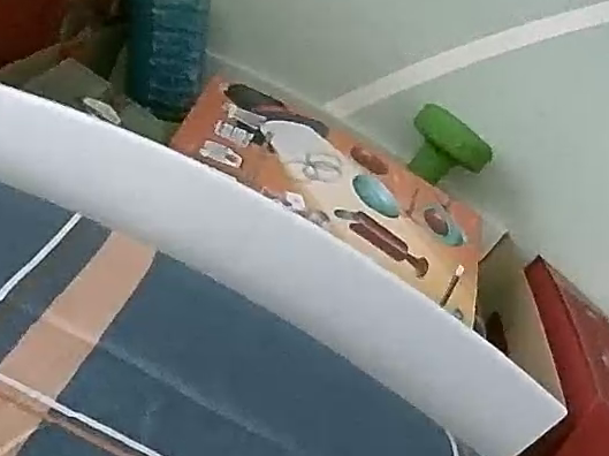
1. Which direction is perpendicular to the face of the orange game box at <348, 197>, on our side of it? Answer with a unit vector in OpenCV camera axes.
x=0.43, y=-0.65, z=-0.63
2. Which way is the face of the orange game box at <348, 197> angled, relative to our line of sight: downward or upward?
Up.
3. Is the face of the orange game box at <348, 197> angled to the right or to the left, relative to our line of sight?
Right.
